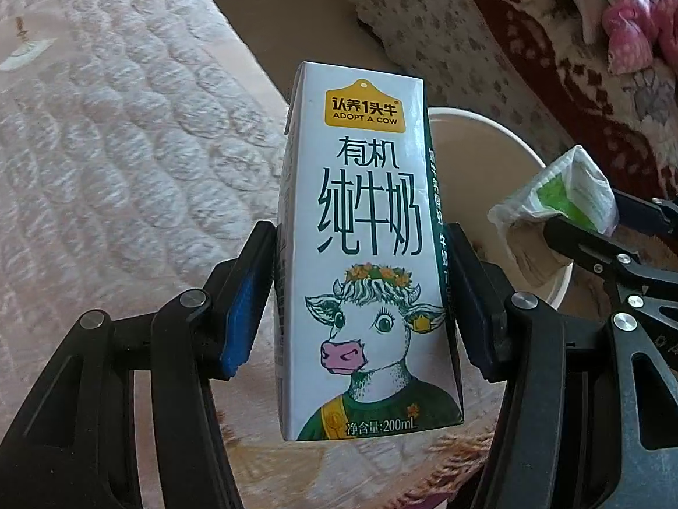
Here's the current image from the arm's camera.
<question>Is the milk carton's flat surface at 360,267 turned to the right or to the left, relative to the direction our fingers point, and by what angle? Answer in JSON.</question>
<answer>{"direction": "right", "degrees": 13}</answer>
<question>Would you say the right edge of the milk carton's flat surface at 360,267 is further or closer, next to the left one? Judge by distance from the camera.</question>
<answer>Further</answer>
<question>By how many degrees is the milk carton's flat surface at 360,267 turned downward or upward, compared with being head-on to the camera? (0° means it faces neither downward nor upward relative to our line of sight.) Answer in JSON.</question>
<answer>{"direction": "up", "degrees": 8}</answer>
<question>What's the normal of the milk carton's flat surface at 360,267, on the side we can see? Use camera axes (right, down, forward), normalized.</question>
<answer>x=0.12, y=-0.17, z=-0.98</answer>
